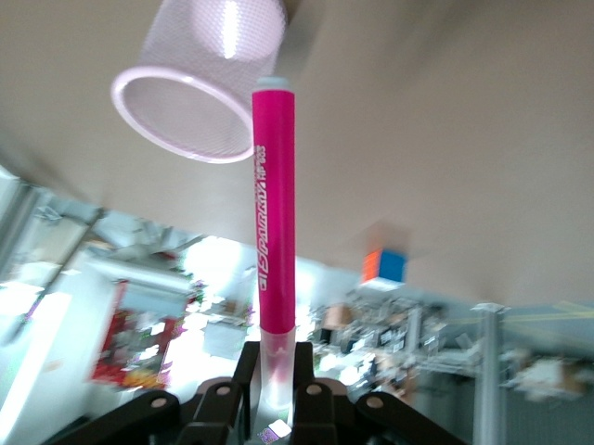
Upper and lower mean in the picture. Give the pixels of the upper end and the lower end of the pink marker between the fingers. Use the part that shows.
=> x=271, y=77 and x=280, y=407
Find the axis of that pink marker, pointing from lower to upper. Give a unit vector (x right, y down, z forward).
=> x=-0.01, y=-0.96, z=-0.29
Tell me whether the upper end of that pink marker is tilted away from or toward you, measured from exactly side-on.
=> toward
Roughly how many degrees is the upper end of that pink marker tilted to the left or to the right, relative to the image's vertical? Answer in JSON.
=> {"direction": "left", "degrees": 1}
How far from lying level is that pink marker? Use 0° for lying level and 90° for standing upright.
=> 52 degrees
